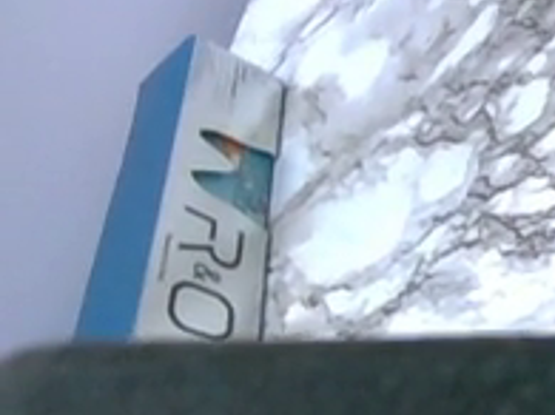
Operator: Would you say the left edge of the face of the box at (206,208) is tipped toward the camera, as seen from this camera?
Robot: yes
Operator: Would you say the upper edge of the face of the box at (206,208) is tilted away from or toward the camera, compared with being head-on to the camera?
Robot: away
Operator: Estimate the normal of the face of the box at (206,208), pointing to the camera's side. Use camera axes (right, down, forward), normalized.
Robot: [0.61, -0.57, -0.55]
